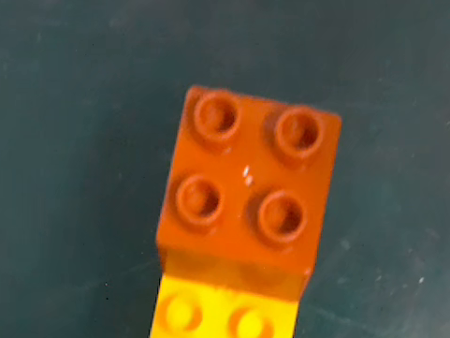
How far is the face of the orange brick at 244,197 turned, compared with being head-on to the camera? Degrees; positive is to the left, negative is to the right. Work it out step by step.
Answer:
Normal (right, down, forward): [-0.01, -0.38, -0.93]
Result: -1
